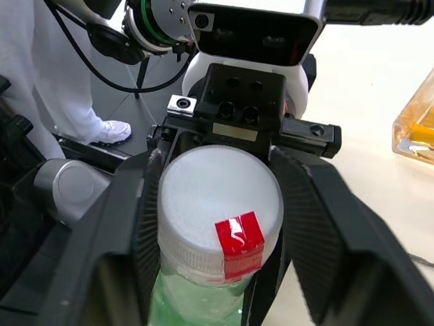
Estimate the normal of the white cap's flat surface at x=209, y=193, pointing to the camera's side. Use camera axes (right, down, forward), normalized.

x=0.08, y=-0.60, z=-0.80

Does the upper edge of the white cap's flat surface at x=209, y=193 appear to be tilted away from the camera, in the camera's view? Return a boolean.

true

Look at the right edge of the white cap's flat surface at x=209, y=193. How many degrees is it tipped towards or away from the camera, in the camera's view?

away by 4°

